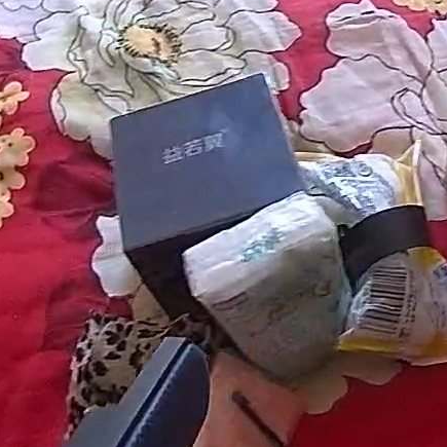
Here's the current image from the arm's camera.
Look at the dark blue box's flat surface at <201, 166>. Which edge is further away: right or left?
Left
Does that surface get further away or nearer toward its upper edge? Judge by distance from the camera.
Further away
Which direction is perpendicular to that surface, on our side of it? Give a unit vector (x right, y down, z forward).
x=-0.23, y=-0.55, z=-0.80
